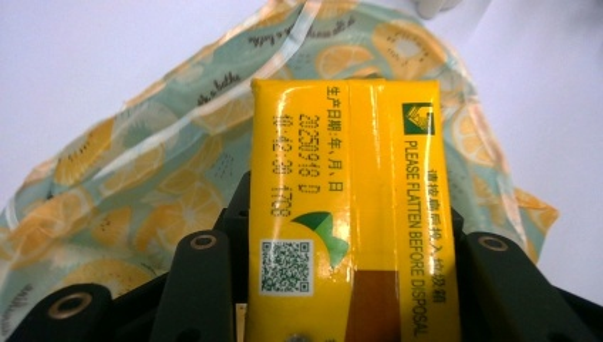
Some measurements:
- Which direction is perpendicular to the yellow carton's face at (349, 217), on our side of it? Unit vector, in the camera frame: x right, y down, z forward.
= [0.05, -0.22, -0.98]
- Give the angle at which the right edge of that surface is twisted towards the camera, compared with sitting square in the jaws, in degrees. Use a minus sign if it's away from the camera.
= -3
